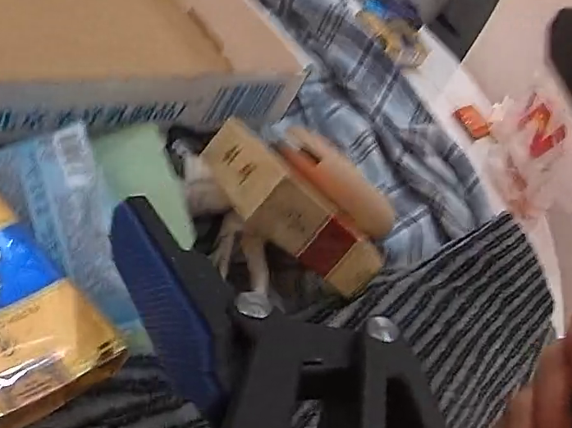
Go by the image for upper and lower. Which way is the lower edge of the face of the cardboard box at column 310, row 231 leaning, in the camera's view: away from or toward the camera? Away.
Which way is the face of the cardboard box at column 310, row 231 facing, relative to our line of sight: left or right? Right.
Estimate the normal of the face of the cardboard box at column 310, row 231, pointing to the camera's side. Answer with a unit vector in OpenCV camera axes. (0.46, 0.49, -0.74)
